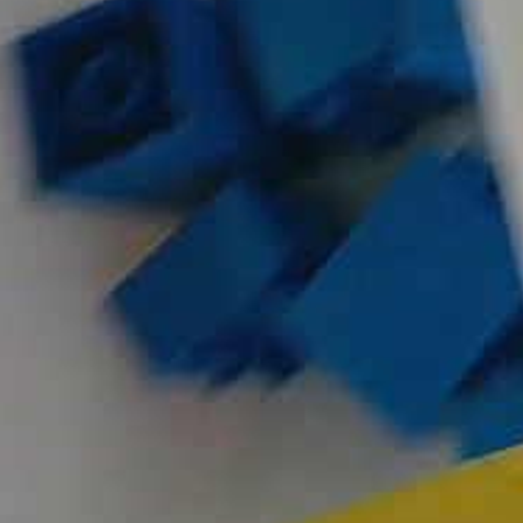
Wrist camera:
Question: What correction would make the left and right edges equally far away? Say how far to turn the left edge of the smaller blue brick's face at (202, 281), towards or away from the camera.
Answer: Turn it 39° towards the camera.

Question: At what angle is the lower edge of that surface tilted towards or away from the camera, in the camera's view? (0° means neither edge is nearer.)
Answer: 2° towards.

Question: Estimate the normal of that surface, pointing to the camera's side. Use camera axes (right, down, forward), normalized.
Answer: [-0.59, -0.04, -0.80]

